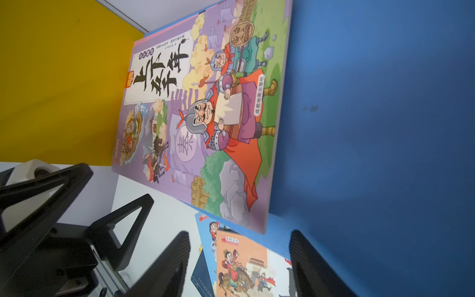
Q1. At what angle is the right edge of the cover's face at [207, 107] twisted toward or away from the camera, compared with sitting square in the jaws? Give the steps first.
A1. Normal (right, down, forward): [-0.56, -0.10, -0.82]
Line between the fingertips: [1.00, 0.01, 0.00]
Result: toward by 34 degrees

